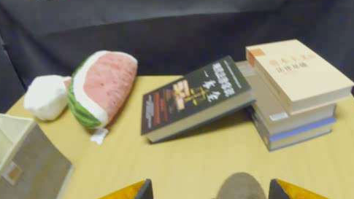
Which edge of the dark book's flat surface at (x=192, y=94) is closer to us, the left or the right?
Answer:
Right
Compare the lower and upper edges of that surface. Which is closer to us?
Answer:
Lower
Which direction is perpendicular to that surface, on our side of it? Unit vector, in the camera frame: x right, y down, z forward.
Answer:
(-0.48, -0.67, -0.57)
